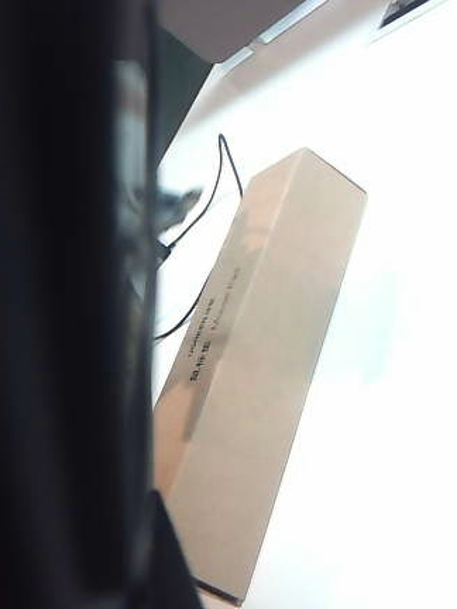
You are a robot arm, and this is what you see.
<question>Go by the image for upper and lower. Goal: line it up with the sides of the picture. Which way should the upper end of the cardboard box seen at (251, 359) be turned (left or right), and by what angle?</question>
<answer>turn it left by 16°</answer>
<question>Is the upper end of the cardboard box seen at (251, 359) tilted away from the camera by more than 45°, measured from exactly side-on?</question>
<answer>no</answer>
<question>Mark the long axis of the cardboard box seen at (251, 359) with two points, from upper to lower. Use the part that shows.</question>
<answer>(312, 151) and (185, 585)</answer>
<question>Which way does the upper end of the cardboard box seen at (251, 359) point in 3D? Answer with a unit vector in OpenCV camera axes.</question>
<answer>[0.28, -0.86, 0.43]</answer>
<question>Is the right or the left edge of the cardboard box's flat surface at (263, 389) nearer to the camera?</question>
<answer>the left edge</answer>
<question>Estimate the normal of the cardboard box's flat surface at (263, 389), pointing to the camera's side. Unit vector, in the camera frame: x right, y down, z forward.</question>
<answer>[0.53, -0.20, -0.83]</answer>
